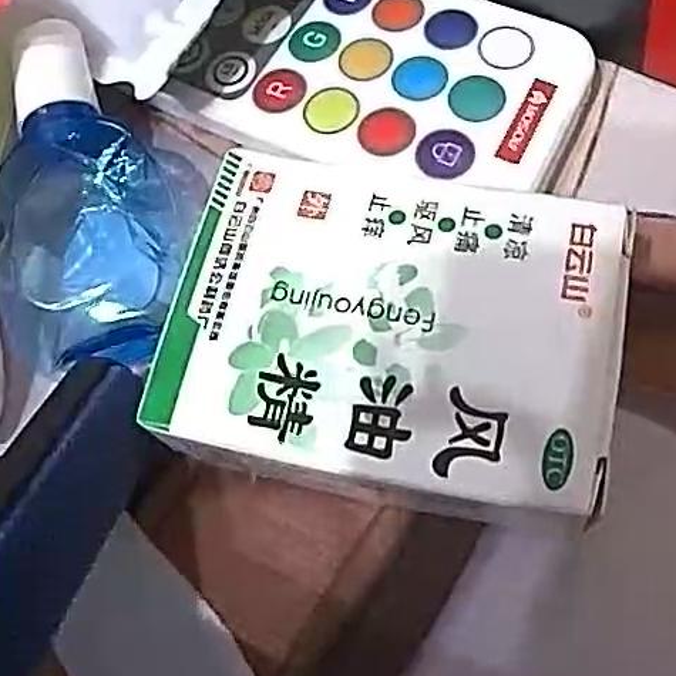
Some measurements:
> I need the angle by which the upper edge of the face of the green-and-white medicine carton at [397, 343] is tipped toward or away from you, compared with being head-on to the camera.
16° away from me.
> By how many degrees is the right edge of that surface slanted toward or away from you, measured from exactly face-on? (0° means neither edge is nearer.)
8° toward me.
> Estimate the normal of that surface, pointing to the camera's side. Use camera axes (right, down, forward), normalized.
x=-0.19, y=-0.28, z=-0.94
